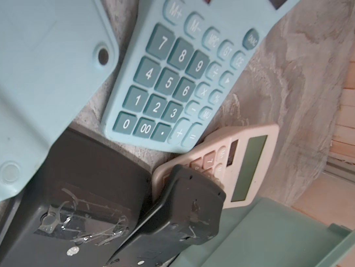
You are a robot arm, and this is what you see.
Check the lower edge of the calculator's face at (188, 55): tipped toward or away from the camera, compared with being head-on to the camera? away from the camera
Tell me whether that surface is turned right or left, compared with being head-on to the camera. right
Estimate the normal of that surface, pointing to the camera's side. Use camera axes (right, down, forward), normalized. x=0.67, y=0.47, z=-0.58
